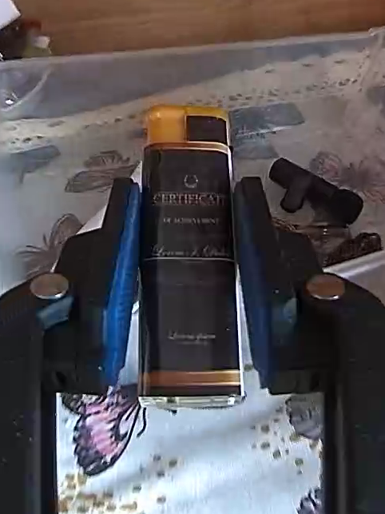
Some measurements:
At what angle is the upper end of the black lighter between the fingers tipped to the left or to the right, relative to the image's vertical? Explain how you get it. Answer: Ends: upper (189, 105); lower (190, 408)
Result: 0 degrees
